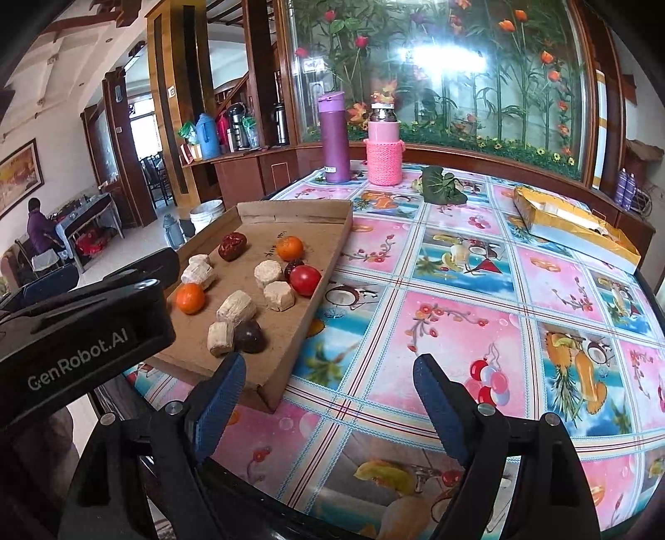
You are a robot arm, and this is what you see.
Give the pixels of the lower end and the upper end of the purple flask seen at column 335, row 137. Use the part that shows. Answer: column 339, row 183 and column 330, row 92
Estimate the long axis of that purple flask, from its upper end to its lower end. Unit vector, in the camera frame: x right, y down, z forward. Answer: x=0.10, y=0.82, z=0.57
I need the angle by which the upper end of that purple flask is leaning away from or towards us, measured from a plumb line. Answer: away by 1 deg
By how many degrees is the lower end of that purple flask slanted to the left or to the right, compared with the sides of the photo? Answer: right by 6 deg
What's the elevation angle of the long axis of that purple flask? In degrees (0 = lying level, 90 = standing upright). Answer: 88 deg
